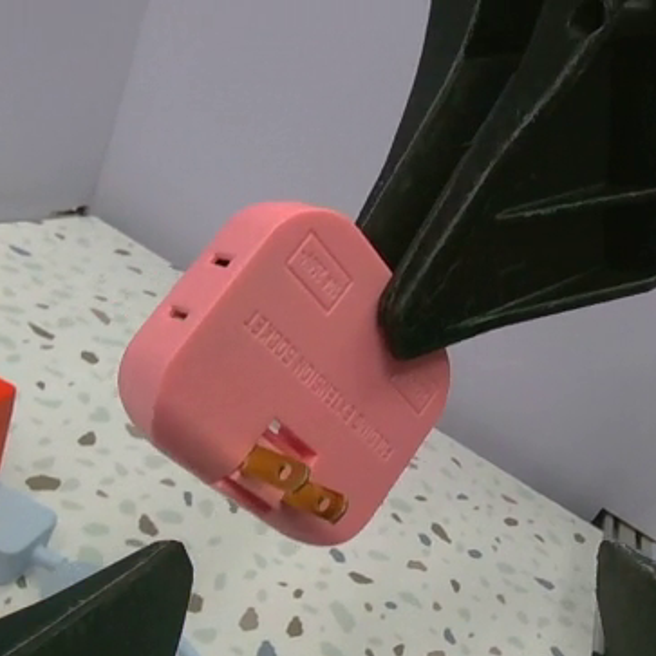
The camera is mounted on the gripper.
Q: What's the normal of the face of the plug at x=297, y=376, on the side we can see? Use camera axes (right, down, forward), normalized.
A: x=0.59, y=0.13, z=-0.79
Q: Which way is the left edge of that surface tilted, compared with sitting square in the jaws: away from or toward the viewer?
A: toward
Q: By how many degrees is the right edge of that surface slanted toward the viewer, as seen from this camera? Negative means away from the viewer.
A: -35
